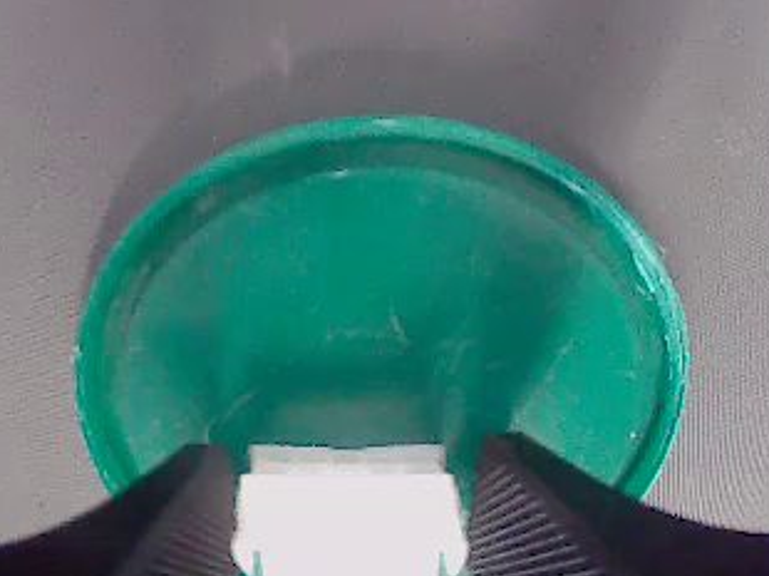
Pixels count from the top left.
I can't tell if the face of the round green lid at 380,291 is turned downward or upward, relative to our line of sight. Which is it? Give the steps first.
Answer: Normal (right, down, forward): (0.03, 0.26, -0.97)
Result: down
